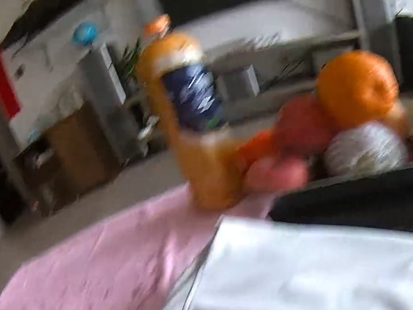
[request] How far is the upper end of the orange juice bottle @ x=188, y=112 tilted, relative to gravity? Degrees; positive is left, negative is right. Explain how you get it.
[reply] Ends: upper x=152, y=19; lower x=227, y=207
Axis, lower to upper (right, down, forward): (-0.38, -0.89, -0.26)
Up: (-0.37, -0.88, -0.29)
Result: 1
